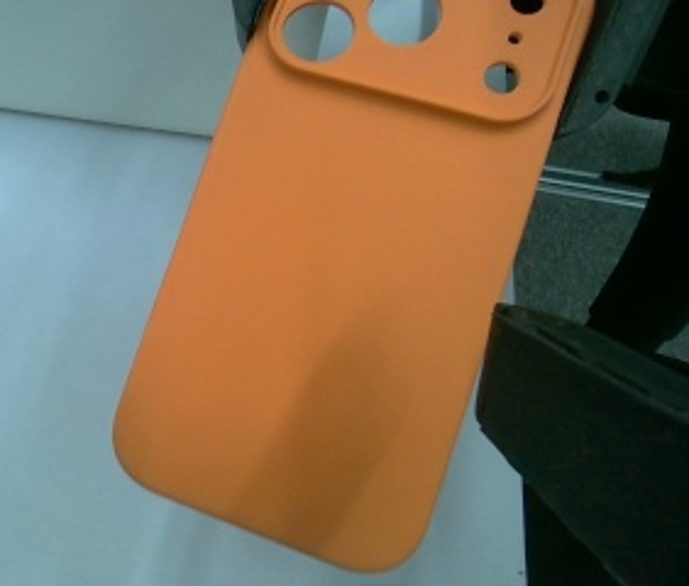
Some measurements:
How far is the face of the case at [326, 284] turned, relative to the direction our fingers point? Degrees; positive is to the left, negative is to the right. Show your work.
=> Normal (right, down, forward): x=0.18, y=-0.09, z=-0.98
Fingers: x=-0.30, y=-0.30, z=0.91
Result: 8
